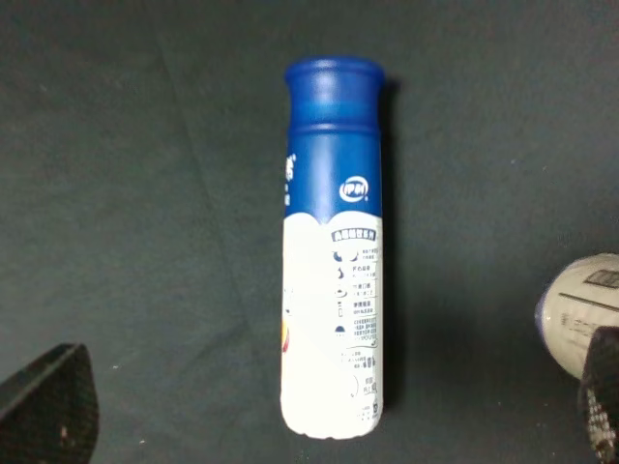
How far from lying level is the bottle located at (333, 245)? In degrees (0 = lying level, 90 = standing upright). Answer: 0°
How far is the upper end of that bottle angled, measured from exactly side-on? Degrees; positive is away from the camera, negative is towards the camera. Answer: -3
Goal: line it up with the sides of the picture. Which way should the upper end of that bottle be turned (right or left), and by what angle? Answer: 0°
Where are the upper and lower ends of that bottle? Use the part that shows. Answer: (334, 56) and (333, 438)
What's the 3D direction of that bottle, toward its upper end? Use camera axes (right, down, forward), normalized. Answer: (0.00, -1.00, -0.02)
